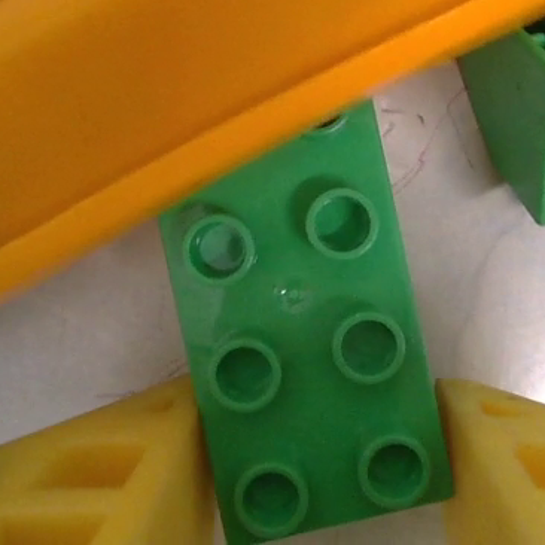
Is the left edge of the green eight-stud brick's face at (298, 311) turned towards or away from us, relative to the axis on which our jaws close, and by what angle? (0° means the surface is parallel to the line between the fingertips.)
2 deg towards us
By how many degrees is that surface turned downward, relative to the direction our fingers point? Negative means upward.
-26
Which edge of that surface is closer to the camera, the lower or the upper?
the upper edge
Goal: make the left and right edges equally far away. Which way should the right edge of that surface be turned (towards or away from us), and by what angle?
0 deg
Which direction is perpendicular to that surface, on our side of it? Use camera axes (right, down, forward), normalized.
x=-0.05, y=0.13, z=-0.99
